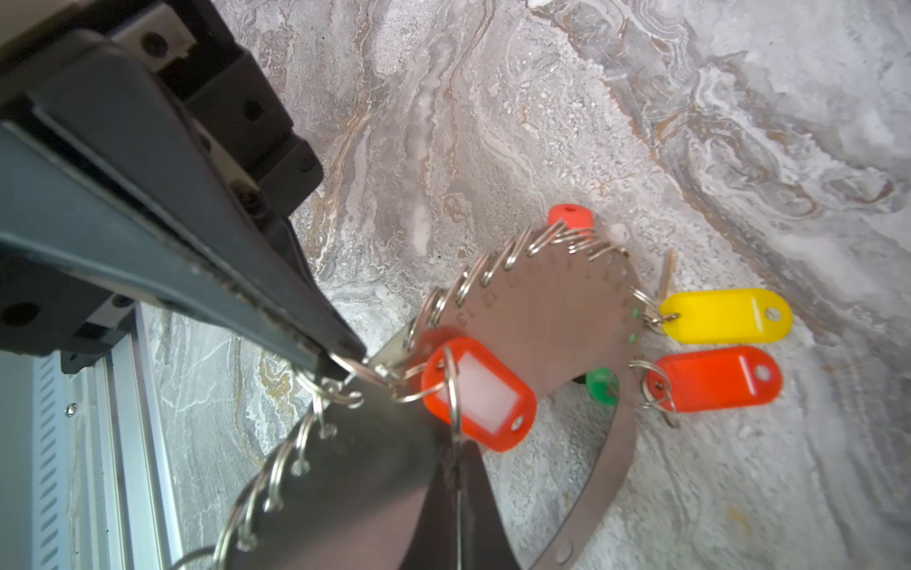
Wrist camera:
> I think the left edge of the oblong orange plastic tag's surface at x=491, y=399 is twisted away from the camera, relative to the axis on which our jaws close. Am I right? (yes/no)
No.
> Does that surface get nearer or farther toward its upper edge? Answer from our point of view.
Nearer.
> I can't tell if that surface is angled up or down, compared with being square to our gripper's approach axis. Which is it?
Up.
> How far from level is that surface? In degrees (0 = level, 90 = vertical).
46 degrees.
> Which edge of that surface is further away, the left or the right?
The right edge.
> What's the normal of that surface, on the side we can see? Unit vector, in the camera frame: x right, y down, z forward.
(0.33, 0.17, -0.93)
